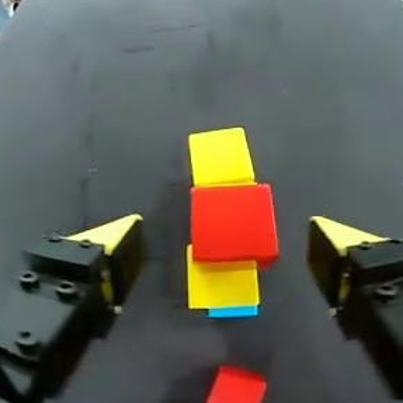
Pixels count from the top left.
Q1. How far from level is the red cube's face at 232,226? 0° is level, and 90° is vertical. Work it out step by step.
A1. Normal (right, down, forward): x=-0.07, y=-0.31, z=-0.95
Up: x=-0.07, y=-0.34, z=-0.94
Result: 2°.

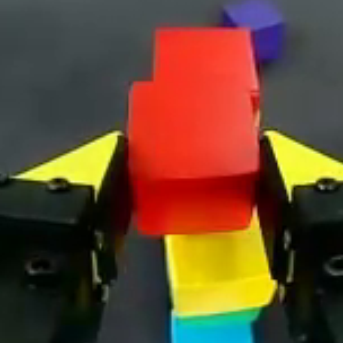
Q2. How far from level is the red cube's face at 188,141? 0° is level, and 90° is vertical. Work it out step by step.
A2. Normal (right, down, forward): x=-0.09, y=-0.62, z=-0.78
Up: x=-0.03, y=-0.57, z=-0.82
Result: 5°.

